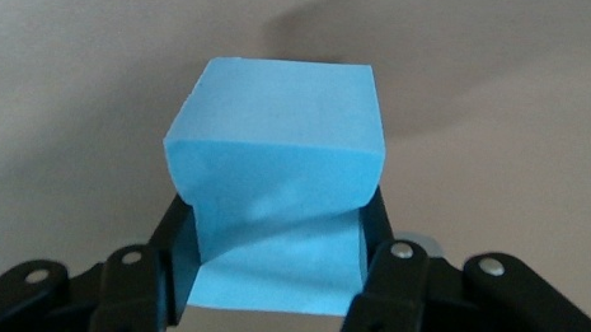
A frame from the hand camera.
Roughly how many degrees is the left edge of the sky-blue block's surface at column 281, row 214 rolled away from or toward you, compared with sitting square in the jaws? 3° away from me
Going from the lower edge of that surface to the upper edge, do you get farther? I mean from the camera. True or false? false
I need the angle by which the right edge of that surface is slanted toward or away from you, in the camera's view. 7° toward me
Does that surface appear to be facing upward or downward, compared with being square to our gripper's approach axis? downward
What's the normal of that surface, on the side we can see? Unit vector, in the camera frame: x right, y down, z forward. (-0.07, 0.61, -0.79)
